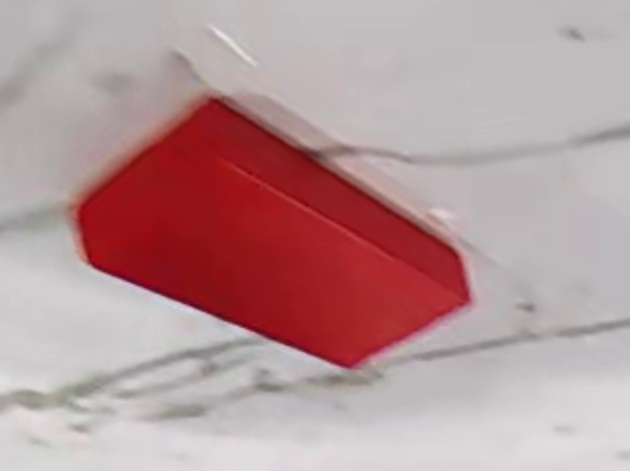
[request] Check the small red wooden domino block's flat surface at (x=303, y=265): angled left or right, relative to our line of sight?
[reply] Right.
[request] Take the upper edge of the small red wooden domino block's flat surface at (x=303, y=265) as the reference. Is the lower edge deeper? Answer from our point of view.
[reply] Yes.
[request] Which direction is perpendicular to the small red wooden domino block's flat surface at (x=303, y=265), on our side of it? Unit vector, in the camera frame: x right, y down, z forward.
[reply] [0.17, 0.82, -0.55]
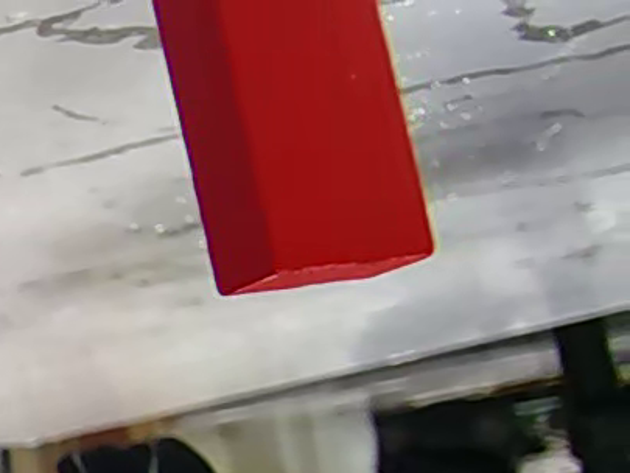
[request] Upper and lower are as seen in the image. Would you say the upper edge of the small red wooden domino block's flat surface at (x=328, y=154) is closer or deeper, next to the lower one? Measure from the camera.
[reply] Deeper.
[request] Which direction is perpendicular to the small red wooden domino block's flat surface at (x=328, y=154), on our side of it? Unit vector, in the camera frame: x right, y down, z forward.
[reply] [0.72, -0.29, -0.64]
